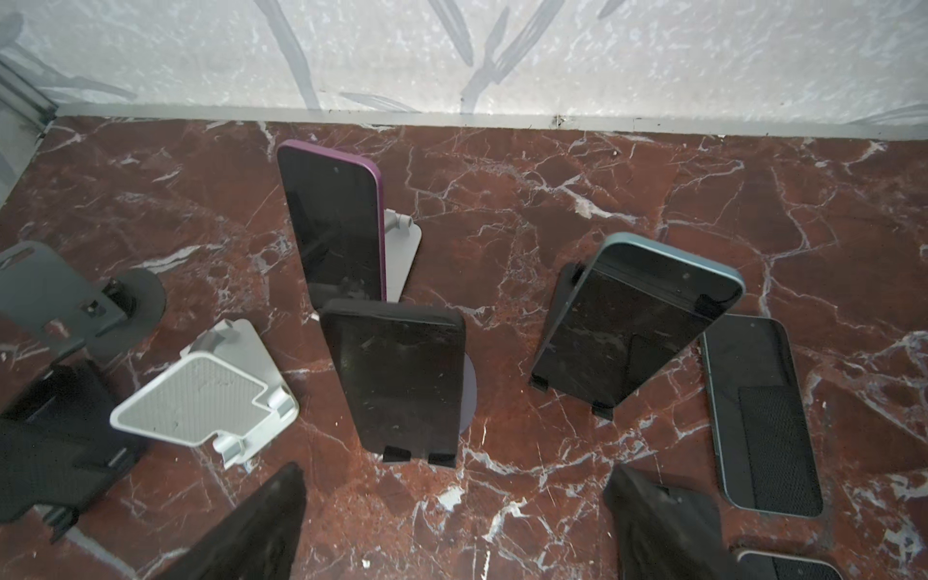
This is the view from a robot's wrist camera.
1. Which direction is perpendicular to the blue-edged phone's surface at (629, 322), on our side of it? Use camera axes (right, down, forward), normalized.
x=-0.34, y=0.67, z=-0.65
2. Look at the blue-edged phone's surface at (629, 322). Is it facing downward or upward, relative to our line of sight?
Down.
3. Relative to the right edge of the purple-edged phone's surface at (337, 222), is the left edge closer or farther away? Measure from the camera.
Farther away.
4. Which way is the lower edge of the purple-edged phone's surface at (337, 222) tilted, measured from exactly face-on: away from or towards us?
Away.
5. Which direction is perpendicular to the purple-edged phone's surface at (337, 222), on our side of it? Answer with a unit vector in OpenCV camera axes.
x=-0.24, y=0.63, z=-0.74
